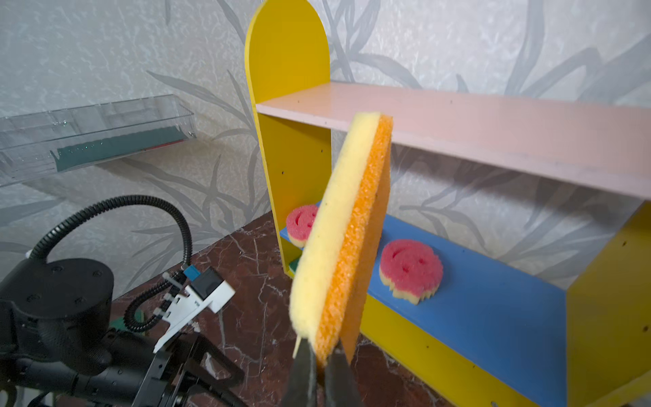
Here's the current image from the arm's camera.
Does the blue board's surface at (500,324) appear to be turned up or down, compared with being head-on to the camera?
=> up
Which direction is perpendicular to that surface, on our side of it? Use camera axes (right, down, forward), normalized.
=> x=-0.03, y=-0.82, z=-0.57
